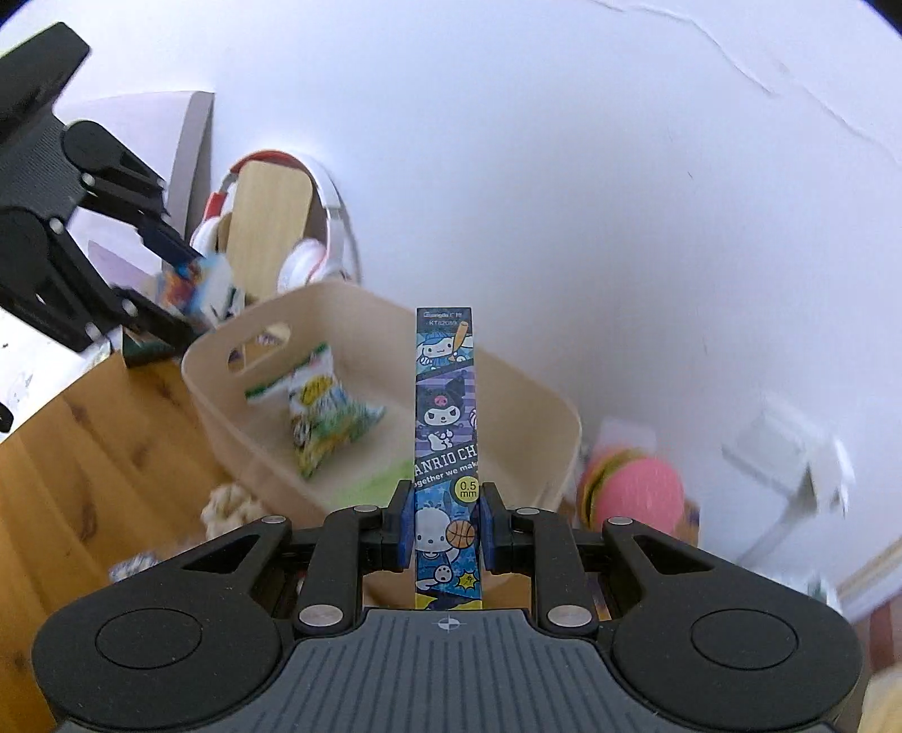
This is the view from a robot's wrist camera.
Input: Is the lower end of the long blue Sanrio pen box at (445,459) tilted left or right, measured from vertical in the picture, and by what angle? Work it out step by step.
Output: Ends: lower (447,610); upper (443,307)
Result: Right by 1 degree
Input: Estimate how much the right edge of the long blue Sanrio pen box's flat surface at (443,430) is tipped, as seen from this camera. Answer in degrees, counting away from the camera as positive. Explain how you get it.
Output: Normal (right, down, forward): (0.00, -0.41, -0.91)
Result: -1
